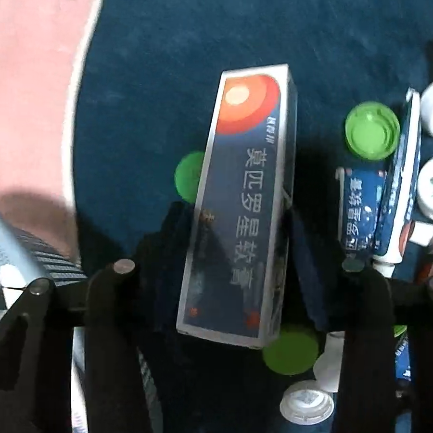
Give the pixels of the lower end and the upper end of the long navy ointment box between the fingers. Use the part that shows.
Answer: 221,345 and 258,60
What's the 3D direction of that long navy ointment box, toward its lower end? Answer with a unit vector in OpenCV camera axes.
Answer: [-0.15, 0.98, -0.15]
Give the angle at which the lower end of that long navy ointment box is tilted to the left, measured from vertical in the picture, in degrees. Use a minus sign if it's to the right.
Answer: 7
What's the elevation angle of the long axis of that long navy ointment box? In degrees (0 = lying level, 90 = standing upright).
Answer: 12°.
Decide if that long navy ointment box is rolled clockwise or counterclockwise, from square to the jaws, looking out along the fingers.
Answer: CW.
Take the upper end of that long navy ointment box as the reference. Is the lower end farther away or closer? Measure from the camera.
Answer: Closer.
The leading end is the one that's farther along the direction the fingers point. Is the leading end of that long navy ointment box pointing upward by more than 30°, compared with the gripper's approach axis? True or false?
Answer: True.
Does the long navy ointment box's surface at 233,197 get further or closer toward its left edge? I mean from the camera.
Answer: Further.
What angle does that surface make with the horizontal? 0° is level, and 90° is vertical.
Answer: 18°.
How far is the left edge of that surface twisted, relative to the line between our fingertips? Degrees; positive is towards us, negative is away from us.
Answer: -22
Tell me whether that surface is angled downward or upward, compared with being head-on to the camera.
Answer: Up.
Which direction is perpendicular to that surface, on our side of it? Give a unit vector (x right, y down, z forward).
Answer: [-0.44, -0.20, -0.87]
